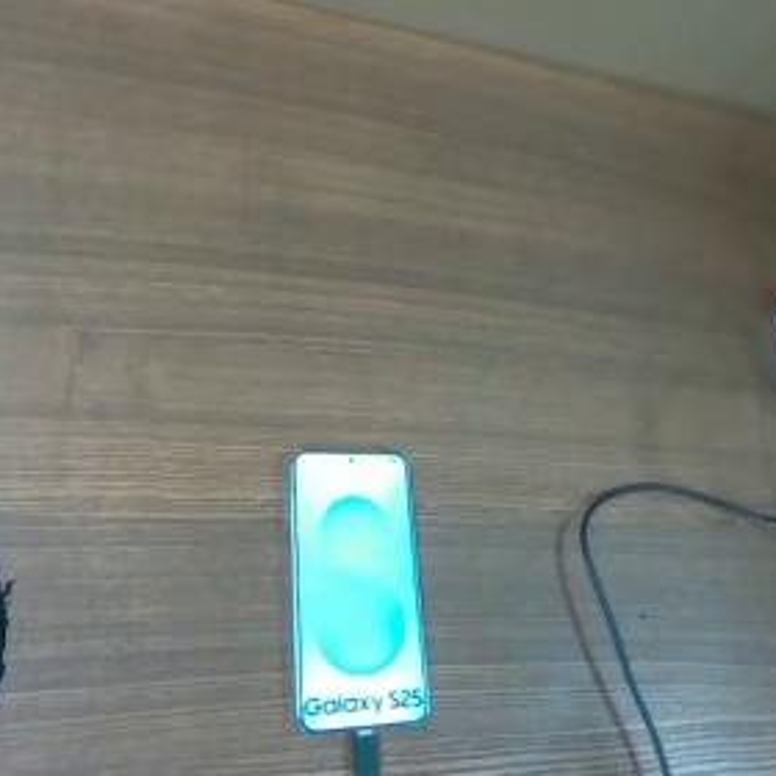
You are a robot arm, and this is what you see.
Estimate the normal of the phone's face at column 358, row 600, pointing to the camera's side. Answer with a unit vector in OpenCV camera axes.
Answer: x=0.30, y=-0.35, z=-0.89
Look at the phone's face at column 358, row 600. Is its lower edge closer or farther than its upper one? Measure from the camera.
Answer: Closer
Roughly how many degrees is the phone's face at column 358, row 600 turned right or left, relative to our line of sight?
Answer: Right by 16 deg
